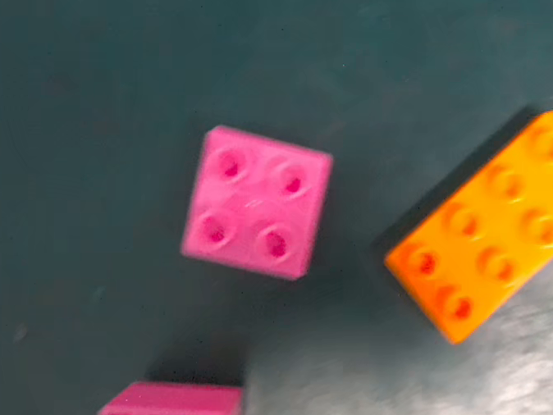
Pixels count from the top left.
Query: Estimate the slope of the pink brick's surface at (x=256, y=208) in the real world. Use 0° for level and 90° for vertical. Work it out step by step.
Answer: Normal (right, down, forward): x=-0.18, y=-0.01, z=-0.98
Up: x=-0.17, y=0.02, z=-0.99
Result: 2 degrees
